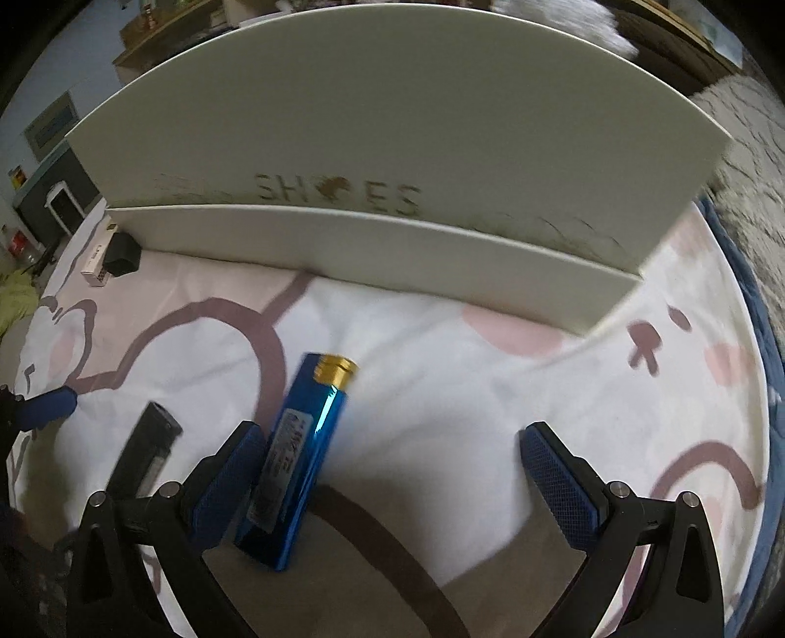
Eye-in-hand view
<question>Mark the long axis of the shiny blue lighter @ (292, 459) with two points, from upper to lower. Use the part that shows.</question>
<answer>(334, 353) and (257, 564)</answer>
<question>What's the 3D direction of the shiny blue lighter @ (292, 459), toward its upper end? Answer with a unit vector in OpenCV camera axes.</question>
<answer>[0.31, -0.84, 0.45]</answer>
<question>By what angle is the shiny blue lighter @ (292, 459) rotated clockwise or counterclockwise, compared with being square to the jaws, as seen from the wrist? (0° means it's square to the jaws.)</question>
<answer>22 degrees clockwise</answer>
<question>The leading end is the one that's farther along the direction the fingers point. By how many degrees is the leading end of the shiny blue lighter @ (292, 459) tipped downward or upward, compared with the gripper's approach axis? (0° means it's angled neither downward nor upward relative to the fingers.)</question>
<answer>51 degrees upward</answer>
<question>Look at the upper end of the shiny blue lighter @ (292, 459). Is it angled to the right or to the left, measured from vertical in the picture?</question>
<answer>To the right</answer>
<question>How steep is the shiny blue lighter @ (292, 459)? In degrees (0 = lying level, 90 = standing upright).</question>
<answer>2 degrees</answer>
